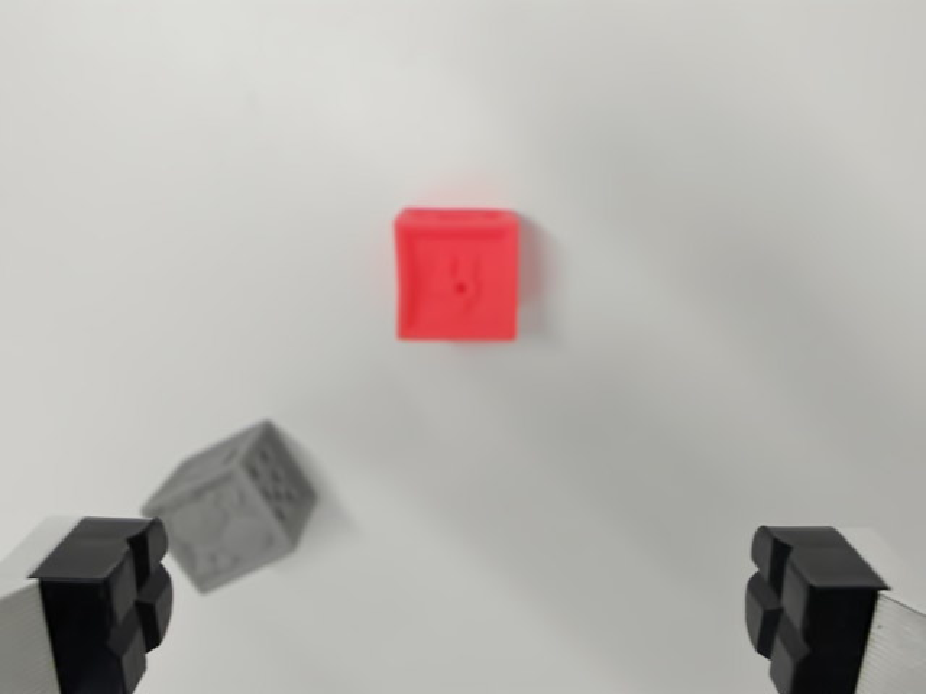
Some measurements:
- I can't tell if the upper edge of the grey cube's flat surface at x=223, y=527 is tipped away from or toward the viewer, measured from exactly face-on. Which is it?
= toward
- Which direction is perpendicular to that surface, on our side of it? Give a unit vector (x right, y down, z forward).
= [0.00, 0.21, -0.98]
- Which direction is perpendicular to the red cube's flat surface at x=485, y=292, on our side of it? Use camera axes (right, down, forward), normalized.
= [0.01, 0.17, -0.98]
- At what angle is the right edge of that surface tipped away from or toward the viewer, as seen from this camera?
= away by 3 degrees
